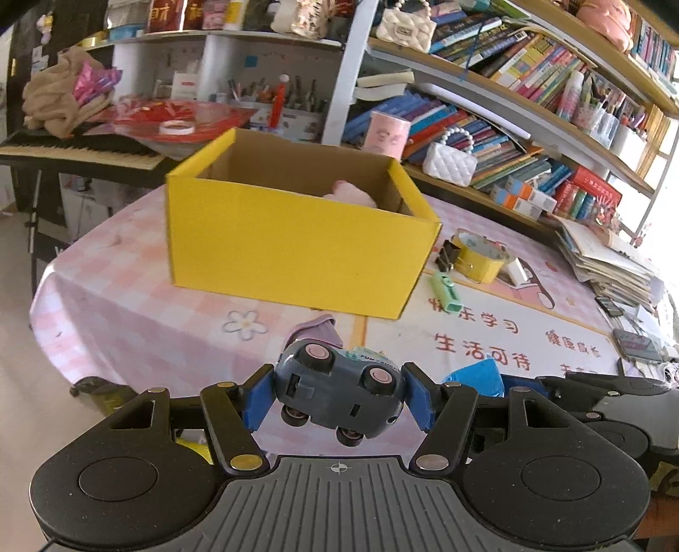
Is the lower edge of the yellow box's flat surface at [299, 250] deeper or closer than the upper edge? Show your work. Normal (right, down, forward): [0.04, 0.61, -0.79]
Result: Deeper.
